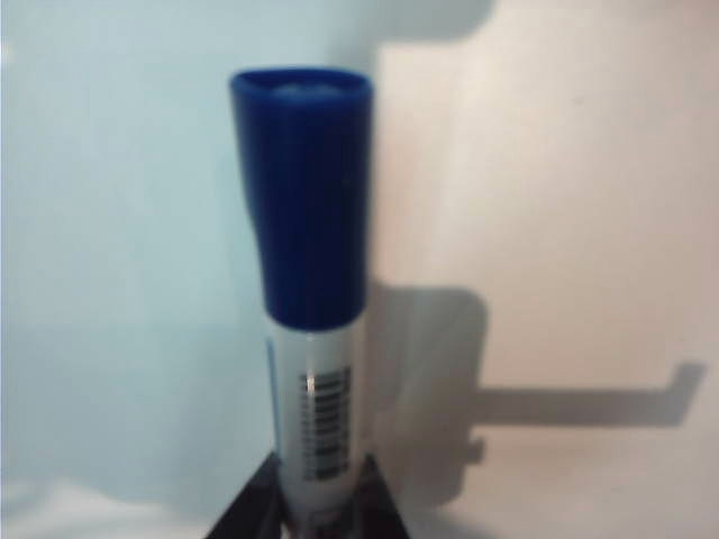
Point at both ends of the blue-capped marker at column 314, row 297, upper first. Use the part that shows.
column 302, row 67 and column 325, row 536

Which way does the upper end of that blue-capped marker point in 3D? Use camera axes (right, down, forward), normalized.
(-0.02, -0.95, -0.30)

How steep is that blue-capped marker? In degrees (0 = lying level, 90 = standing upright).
13 deg.

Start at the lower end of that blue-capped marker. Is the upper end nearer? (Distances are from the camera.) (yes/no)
Yes.

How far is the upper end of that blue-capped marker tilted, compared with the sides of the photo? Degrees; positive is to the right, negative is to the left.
-3

